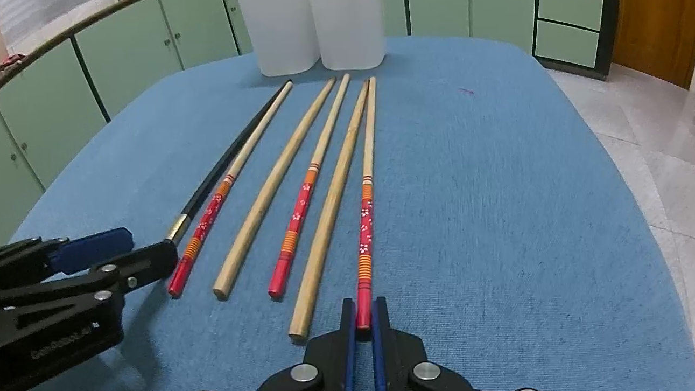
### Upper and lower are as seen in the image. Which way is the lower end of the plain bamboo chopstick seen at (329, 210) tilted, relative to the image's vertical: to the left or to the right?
to the left

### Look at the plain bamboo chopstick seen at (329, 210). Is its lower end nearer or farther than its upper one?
nearer

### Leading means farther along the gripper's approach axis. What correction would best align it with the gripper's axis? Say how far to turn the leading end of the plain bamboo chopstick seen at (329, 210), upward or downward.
turn it 32 deg downward

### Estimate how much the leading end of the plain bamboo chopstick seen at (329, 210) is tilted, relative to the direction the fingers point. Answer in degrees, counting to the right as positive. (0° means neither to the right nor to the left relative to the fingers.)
8

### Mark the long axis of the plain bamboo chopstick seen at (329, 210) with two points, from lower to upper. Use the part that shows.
(295, 341) and (367, 81)

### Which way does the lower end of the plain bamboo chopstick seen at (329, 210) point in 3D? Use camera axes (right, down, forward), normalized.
[-0.16, 0.66, -0.73]

